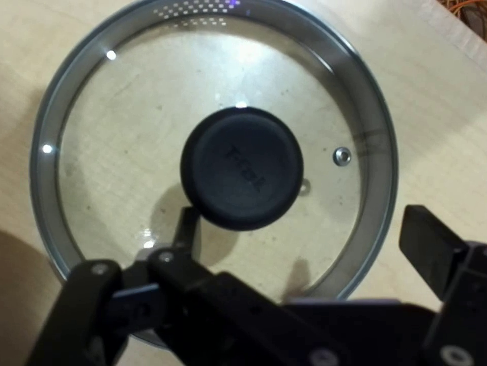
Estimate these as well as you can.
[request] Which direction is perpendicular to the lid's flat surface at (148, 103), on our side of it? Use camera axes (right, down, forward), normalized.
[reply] (0.17, 0.00, -0.99)
